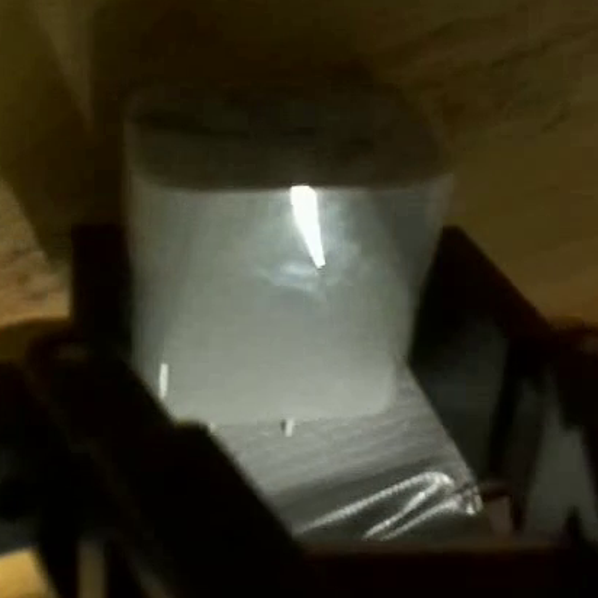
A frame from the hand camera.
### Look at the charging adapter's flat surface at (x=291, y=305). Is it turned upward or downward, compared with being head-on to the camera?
Down

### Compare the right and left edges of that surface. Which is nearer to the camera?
Left

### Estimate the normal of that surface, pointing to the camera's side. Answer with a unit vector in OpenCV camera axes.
(0.23, 0.59, -0.77)

